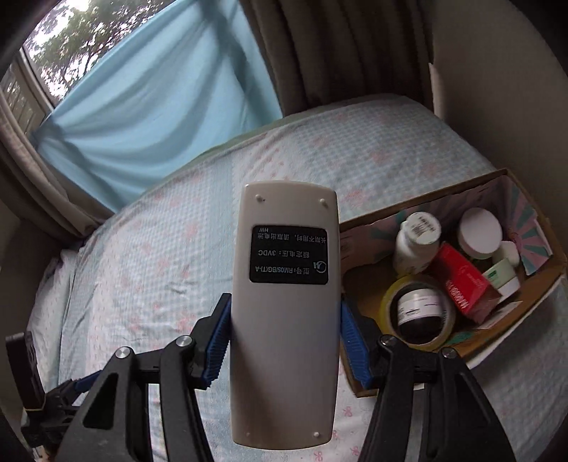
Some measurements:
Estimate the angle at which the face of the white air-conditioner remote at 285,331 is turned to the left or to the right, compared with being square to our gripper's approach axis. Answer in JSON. {"direction": "right", "degrees": 5}
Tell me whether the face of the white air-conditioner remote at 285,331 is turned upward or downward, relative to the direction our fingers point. up
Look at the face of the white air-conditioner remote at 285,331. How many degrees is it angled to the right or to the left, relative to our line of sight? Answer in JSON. {"direction": "right", "degrees": 4}
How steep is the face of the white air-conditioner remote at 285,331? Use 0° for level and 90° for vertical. 24 degrees
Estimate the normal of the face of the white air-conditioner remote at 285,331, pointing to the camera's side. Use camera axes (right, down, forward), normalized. x=0.06, y=-0.43, z=-0.90
